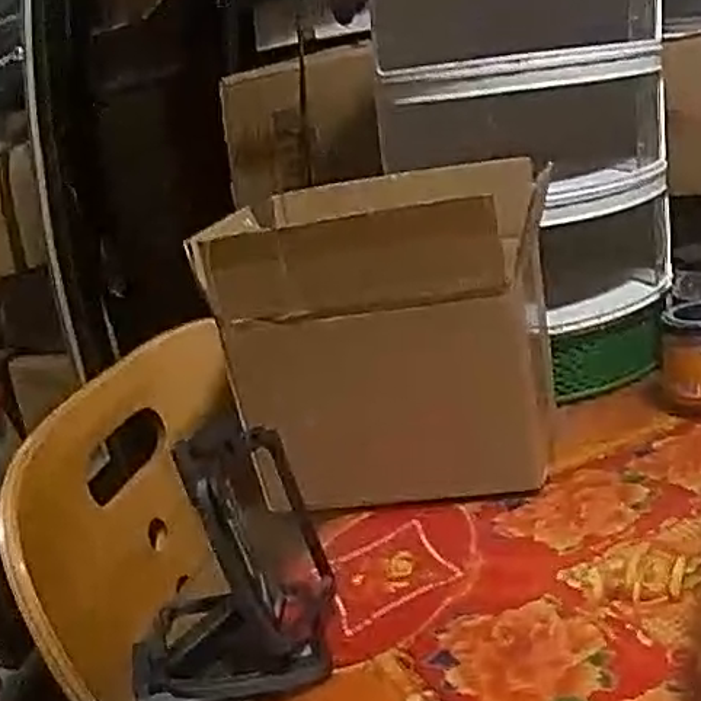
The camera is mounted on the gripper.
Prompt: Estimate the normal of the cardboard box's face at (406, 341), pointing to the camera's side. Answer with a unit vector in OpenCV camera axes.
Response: [-0.29, 0.39, -0.88]

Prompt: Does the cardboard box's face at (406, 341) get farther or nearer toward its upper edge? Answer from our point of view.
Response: Nearer.

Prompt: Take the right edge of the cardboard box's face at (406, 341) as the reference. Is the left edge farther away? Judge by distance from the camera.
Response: Yes.

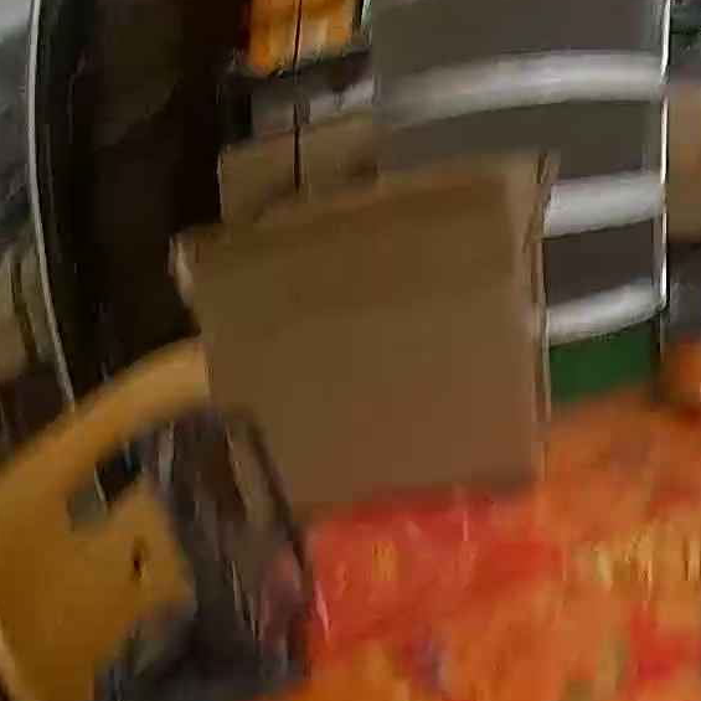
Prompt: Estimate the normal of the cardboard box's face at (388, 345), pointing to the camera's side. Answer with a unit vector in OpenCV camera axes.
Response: [-0.28, 0.30, -0.91]

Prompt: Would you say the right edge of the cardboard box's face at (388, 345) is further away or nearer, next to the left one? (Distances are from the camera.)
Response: Nearer.

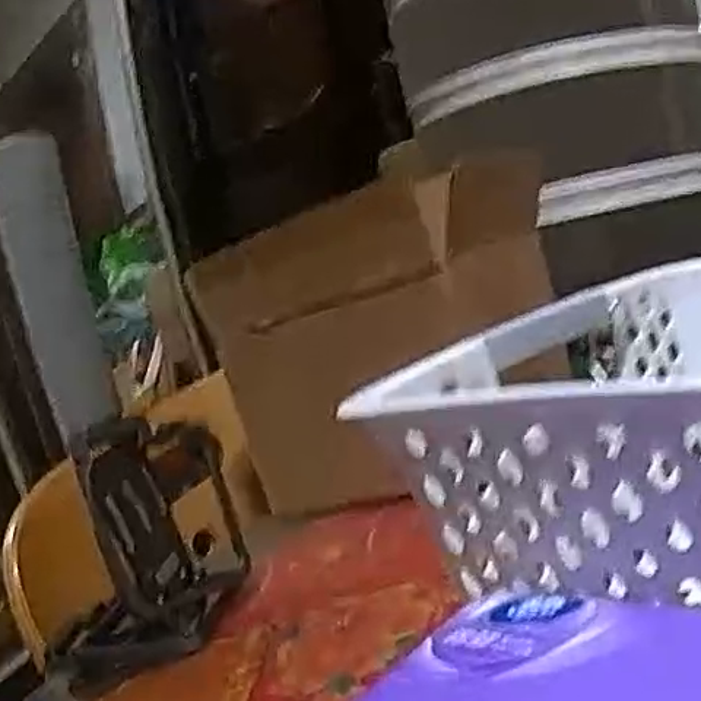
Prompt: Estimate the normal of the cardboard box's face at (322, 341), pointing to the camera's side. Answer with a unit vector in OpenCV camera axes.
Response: [-0.60, 0.31, -0.74]

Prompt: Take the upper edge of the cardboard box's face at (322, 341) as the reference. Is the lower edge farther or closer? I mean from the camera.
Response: Farther.

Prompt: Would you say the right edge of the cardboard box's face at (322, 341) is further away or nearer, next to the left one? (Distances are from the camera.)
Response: Nearer.

